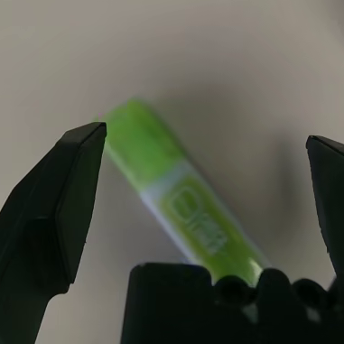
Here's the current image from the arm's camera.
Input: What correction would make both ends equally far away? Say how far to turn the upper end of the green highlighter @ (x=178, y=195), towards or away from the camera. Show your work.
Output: Ends: upper (x=112, y=107); lower (x=249, y=289)
Axis, lower to upper (right, down, forward): [-0.60, -0.78, 0.17]
Result: turn it towards the camera by 7°
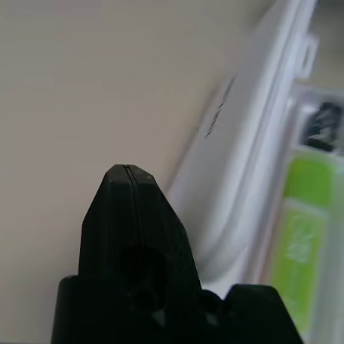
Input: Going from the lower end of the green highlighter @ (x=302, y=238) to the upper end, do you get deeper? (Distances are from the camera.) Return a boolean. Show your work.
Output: Ends: upper (x=313, y=151); lower (x=289, y=331)
Axis, lower to upper (right, down, forward): [0.33, -0.77, 0.55]
Result: true
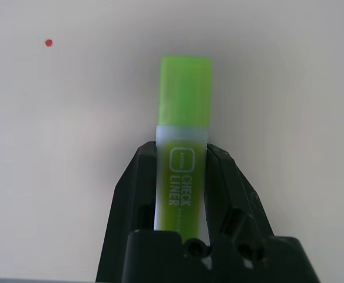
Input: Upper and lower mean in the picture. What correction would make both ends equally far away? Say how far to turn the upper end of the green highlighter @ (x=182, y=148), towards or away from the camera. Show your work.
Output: Ends: upper (x=190, y=56); lower (x=174, y=240)
Axis, lower to upper (right, down, forward): [0.09, -1.00, -0.05]
Result: turn it away from the camera by 5°
